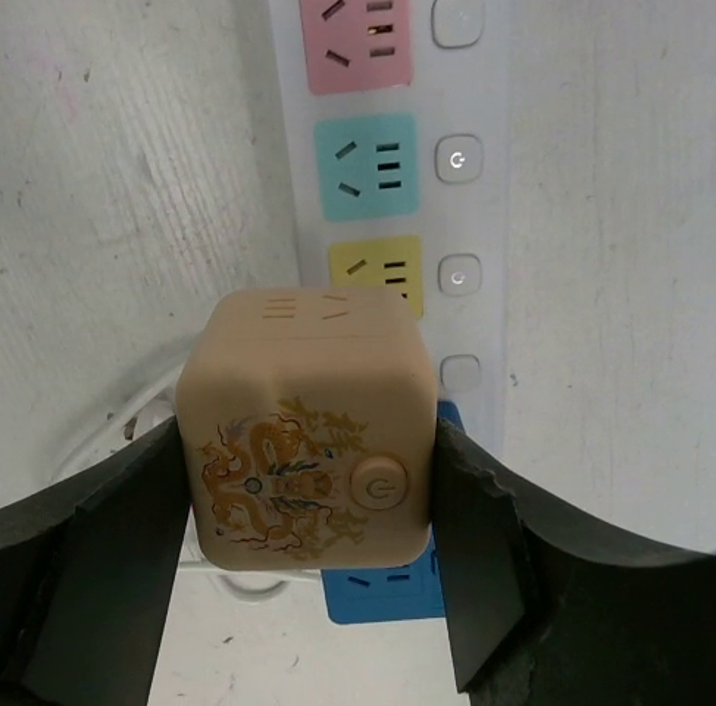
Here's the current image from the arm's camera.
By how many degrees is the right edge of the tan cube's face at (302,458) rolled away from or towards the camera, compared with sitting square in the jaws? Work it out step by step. Normal (right, down, forward): x=0.10, y=0.27, z=-0.96
Line between the fingertips: x=1.00, y=0.01, z=0.04
Result: 4° away.
